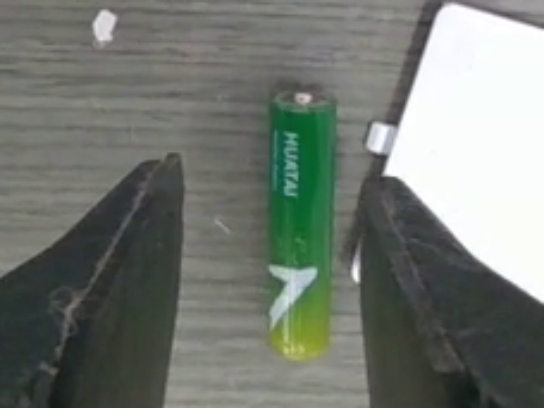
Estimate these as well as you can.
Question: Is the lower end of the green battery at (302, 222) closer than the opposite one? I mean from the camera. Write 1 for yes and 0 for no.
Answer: 0

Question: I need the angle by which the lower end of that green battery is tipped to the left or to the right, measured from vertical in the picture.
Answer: 1 deg left.

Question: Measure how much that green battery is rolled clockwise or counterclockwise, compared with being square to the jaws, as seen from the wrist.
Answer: 0 deg.

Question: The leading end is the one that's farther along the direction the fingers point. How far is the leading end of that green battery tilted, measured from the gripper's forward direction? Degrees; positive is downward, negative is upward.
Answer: -57

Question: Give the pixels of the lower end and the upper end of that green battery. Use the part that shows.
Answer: (299, 359) and (304, 89)

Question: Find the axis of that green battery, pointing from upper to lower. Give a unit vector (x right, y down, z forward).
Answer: (-0.01, 0.91, 0.42)

